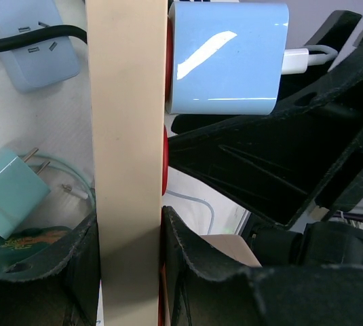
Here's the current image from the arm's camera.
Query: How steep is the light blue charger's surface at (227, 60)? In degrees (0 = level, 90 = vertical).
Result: 41 degrees.
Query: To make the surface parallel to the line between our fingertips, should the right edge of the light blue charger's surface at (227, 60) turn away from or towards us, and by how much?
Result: Turn it towards us by 3 degrees.
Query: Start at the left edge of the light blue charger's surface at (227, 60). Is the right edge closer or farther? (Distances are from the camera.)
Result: Farther.
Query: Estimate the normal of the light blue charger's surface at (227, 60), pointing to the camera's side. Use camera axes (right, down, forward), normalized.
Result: x=0.17, y=0.33, z=-0.93
